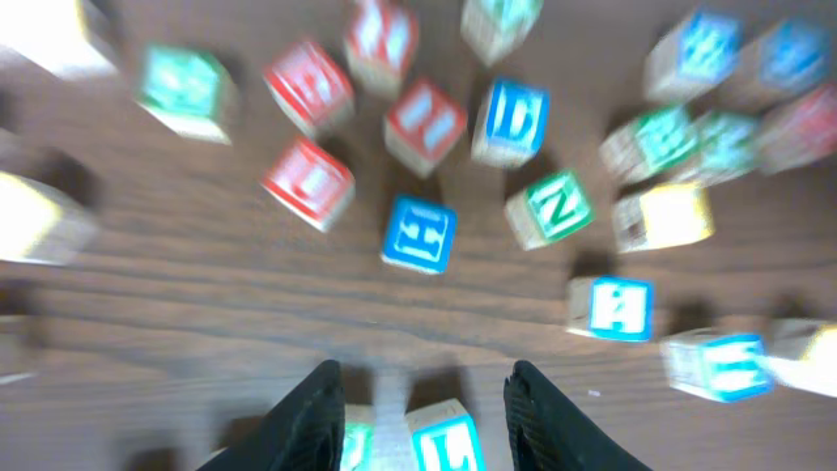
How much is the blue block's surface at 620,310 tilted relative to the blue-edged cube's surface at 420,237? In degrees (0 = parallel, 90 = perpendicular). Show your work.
Normal (right, down, forward): [0.10, -0.13, -0.99]
Other normal: [0.13, -0.12, -0.98]
Result: 1°
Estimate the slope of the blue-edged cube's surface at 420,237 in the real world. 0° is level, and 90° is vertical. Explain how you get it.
Normal (right, down, forward): [0.13, -0.12, -0.98]
Up: [0.14, -0.12, -0.98]
Result: 1°
